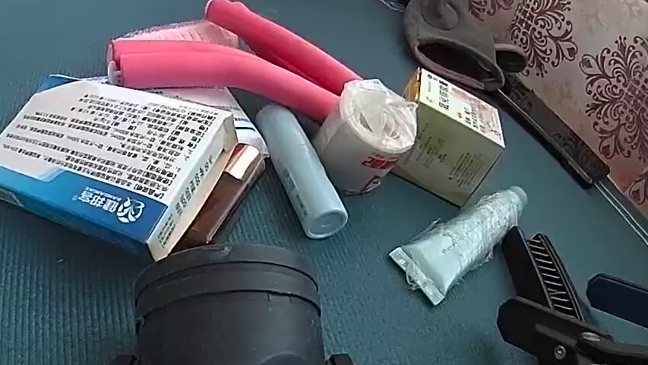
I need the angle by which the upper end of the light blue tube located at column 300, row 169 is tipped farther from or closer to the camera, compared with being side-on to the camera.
40 deg farther from the camera
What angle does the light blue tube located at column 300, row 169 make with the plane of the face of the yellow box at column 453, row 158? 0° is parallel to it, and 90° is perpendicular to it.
54 deg
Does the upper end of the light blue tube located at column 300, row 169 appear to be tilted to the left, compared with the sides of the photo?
yep
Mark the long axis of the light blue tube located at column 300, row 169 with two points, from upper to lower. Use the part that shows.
column 268, row 103 and column 329, row 235
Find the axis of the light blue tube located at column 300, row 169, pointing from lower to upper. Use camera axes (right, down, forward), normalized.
[-0.35, -0.73, 0.59]
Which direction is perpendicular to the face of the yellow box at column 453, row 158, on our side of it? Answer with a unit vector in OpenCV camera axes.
[-0.19, 0.54, -0.82]
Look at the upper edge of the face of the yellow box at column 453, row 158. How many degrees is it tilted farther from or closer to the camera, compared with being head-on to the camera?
29 deg closer to the camera
